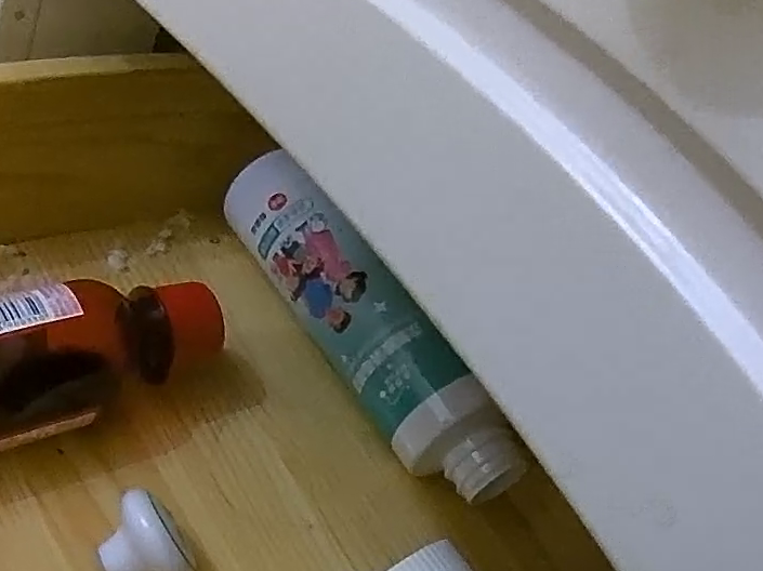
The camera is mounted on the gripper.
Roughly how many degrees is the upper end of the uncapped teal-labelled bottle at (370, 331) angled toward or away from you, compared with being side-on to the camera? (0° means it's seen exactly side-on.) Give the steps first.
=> Ends: upper (240, 170); lower (494, 499)
Axis, lower to upper (right, down, forward): x=-0.55, y=-0.70, z=0.45
Result: 26° away from me
